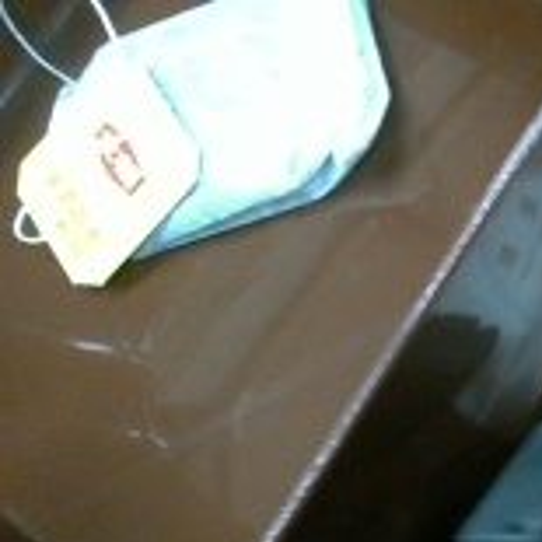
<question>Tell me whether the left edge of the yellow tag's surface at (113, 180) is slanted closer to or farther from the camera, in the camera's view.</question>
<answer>Farther from the camera</answer>
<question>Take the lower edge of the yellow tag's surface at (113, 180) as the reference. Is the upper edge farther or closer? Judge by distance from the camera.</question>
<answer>Farther</answer>
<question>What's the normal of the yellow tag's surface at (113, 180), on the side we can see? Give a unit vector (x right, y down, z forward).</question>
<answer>[-0.68, -0.18, -0.71]</answer>
